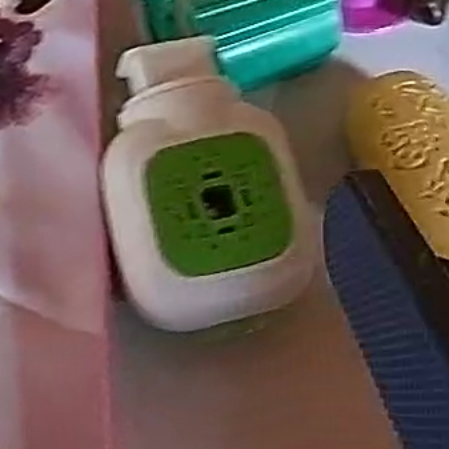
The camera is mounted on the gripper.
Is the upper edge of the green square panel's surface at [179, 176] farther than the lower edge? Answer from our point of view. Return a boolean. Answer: true
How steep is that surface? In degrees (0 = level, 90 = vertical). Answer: 20°
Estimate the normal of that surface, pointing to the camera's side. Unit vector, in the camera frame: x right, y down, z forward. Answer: [0.17, -0.21, -0.96]
